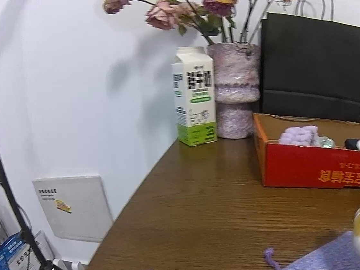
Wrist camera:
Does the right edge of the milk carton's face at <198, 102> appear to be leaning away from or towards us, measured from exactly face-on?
away
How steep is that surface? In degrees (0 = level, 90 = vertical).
90 degrees
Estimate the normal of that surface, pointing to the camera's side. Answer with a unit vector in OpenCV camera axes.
x=0.37, y=0.20, z=-0.91
